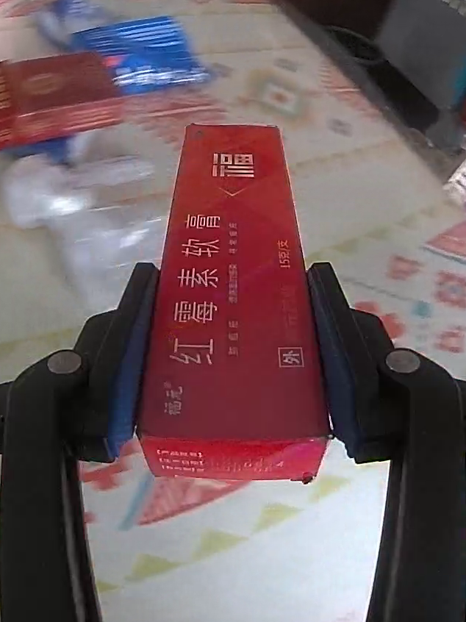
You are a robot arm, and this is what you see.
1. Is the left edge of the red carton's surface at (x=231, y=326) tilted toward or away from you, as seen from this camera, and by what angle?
1° toward
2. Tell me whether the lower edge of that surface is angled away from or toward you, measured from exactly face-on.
toward
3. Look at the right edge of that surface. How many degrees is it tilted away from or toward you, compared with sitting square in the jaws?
1° away
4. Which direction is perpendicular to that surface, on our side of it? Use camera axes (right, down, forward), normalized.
x=0.02, y=-0.61, z=-0.79
